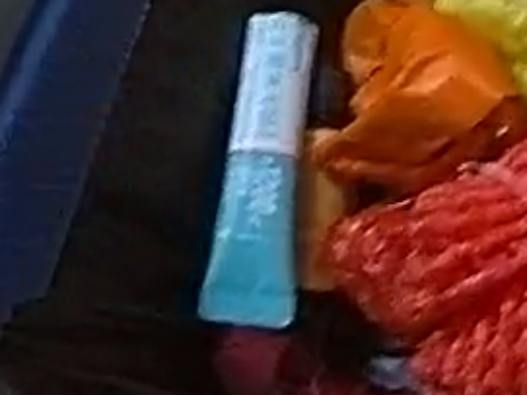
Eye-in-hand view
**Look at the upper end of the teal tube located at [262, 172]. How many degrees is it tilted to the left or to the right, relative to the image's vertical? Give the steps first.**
Ends: upper [281, 11]; lower [245, 331]
Result: Right by 6 degrees

